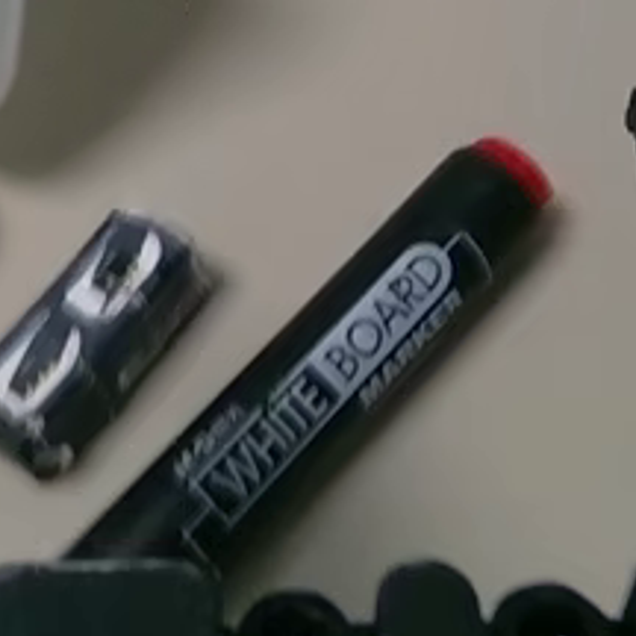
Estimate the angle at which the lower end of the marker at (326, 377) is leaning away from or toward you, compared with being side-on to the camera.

16 deg toward

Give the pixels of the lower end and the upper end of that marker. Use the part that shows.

(110, 608) and (528, 157)

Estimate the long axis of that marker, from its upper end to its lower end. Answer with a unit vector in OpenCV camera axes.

[-0.67, 0.69, -0.29]

